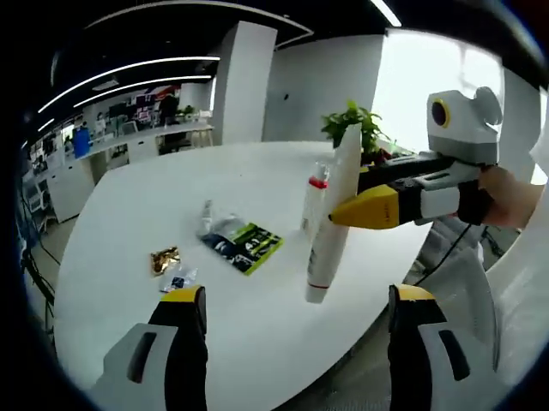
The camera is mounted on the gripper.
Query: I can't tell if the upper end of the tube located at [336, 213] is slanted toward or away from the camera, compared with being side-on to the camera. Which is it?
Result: toward
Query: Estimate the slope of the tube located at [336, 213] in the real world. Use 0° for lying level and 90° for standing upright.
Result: 85 degrees
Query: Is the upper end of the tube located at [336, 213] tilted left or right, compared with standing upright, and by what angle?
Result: left by 3 degrees
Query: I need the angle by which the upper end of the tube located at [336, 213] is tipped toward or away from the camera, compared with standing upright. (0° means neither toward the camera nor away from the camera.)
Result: away by 4 degrees
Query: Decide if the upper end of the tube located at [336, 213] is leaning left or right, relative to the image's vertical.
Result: right
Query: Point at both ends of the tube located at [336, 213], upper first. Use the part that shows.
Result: [352, 123] and [312, 302]
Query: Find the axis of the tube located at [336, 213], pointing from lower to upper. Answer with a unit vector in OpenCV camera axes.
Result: x=0.05, y=-0.90, z=-0.43
